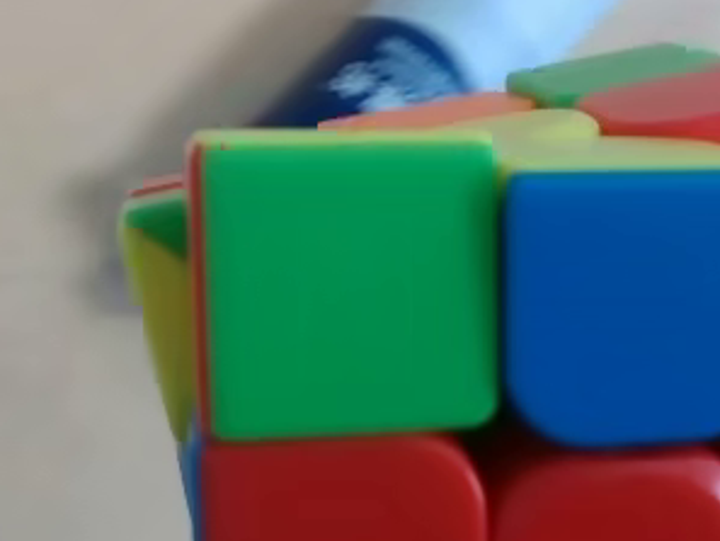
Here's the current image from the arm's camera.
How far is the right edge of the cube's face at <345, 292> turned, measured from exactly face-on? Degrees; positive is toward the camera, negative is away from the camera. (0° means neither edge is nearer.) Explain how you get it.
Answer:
Normal (right, down, forward): x=0.07, y=0.17, z=-0.98
Result: -4
